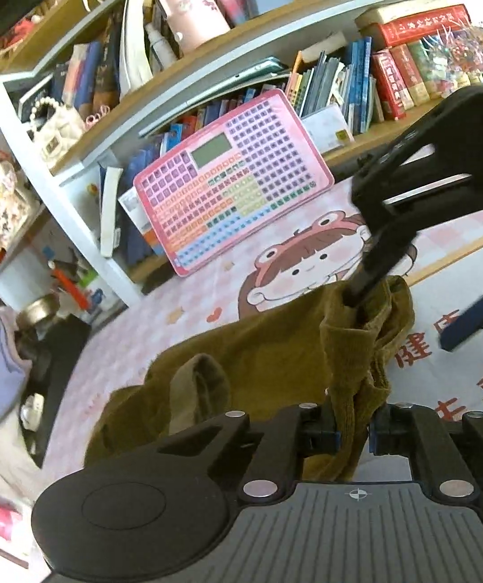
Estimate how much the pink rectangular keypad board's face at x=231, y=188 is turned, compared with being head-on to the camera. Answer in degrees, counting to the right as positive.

-14

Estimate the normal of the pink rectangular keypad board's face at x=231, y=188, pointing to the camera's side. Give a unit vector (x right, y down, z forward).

[-0.20, 0.14, -0.97]

